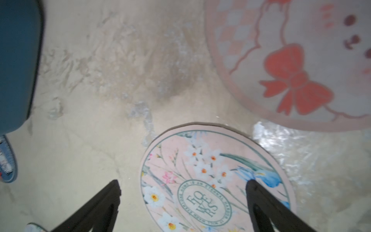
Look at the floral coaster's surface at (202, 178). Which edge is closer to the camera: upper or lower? Upper.
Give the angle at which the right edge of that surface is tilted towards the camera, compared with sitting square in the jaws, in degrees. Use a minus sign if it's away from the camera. 17
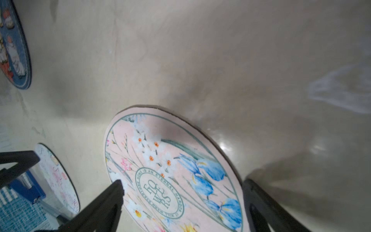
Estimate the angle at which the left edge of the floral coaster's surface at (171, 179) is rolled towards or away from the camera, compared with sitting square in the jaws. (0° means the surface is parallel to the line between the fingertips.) Away by 26 deg.
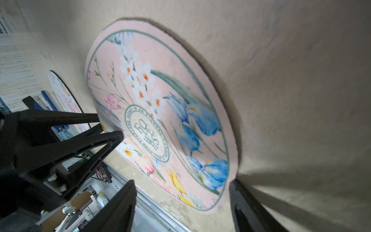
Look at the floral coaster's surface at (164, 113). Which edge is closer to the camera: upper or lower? Upper.
